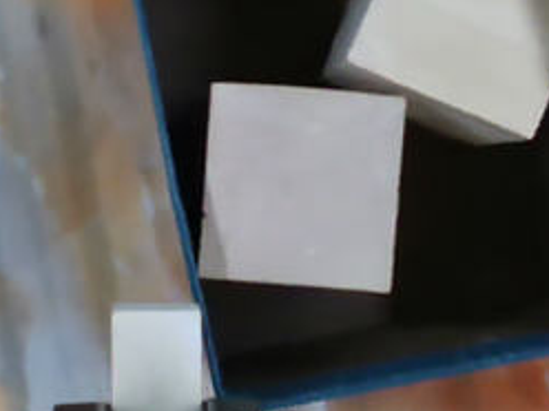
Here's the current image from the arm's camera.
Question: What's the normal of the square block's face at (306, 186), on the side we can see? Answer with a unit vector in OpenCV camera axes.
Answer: x=0.08, y=0.06, z=-1.00

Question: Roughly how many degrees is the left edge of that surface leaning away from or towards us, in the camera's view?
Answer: 6° towards

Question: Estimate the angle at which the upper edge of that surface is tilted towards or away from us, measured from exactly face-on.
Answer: 2° towards

